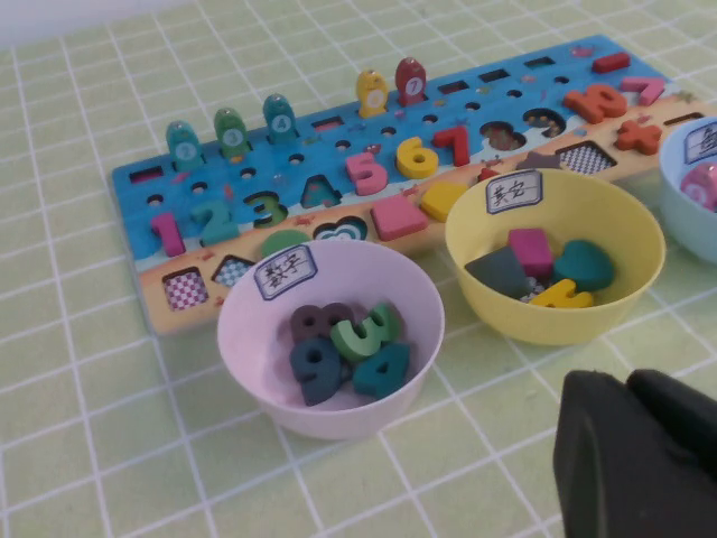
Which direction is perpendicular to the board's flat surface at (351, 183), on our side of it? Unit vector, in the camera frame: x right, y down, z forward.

[-0.07, -0.69, -0.72]

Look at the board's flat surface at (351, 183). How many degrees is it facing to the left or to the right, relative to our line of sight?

7 degrees left

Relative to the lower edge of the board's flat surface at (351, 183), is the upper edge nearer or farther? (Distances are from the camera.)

Farther

